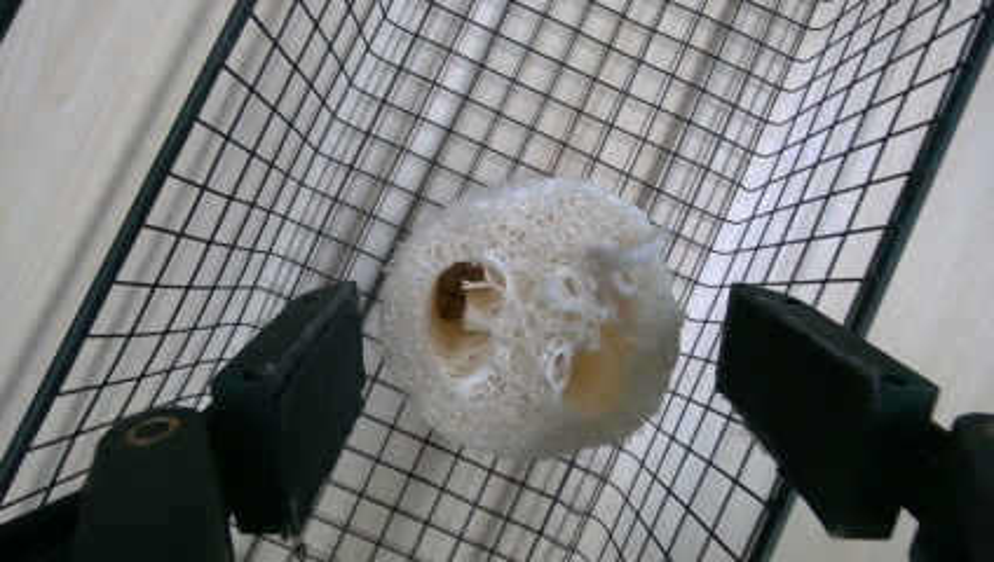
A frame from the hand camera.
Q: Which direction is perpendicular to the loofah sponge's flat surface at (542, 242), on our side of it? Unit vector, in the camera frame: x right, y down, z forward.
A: x=-0.12, y=0.24, z=-0.96
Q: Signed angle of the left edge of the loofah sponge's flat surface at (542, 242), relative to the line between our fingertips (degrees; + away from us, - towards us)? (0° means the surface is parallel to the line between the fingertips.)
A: 7
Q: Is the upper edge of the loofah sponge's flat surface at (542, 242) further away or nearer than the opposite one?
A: Nearer.
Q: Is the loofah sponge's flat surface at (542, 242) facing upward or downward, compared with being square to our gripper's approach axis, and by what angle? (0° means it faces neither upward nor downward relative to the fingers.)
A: Up by 4 degrees.
